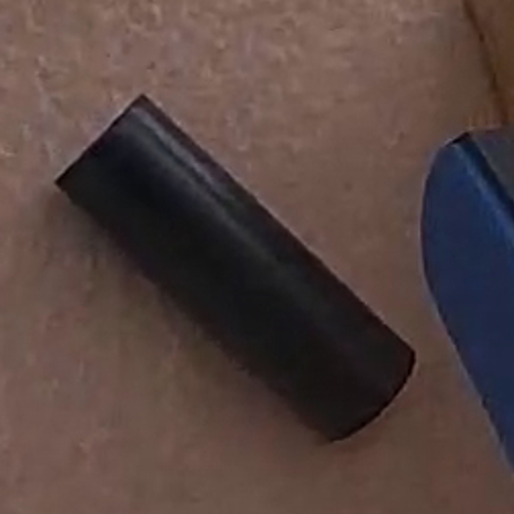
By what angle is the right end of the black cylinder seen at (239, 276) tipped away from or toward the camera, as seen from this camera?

10 deg away.

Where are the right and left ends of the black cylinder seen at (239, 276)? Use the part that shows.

(380, 412) and (99, 136)

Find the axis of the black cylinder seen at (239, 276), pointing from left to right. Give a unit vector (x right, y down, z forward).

[0.70, 0.70, 0.17]

